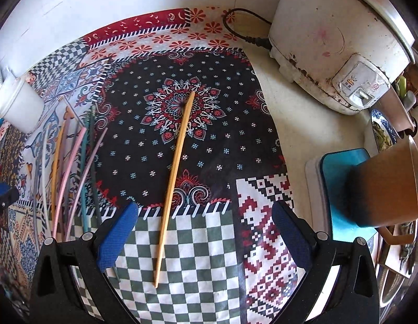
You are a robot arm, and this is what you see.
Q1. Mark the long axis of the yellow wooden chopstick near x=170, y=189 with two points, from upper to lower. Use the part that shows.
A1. x=192, y=90 and x=156, y=287

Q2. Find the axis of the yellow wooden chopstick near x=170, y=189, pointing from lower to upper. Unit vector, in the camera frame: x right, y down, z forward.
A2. (0.14, -0.95, 0.29)

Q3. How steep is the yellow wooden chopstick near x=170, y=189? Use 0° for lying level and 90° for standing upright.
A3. 1 deg

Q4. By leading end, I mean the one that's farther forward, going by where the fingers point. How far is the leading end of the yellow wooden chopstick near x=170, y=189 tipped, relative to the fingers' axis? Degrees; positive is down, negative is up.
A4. -57

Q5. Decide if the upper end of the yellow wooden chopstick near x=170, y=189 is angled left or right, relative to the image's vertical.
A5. Right

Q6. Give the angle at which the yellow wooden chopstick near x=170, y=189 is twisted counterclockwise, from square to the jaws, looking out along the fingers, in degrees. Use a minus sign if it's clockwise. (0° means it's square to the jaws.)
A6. -10

